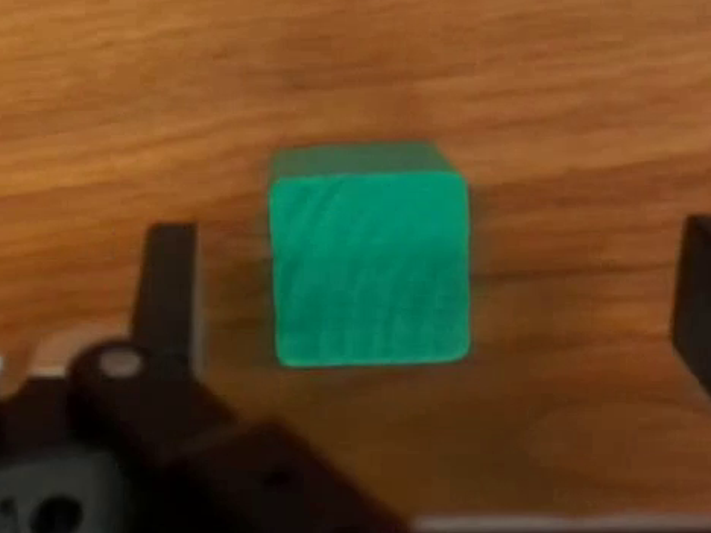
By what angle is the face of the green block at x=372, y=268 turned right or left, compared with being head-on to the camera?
right by 1 deg
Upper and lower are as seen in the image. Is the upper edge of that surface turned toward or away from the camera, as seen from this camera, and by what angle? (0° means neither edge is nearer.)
toward the camera by 17 deg
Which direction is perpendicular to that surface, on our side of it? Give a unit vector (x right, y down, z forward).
(0.00, 0.29, -0.96)
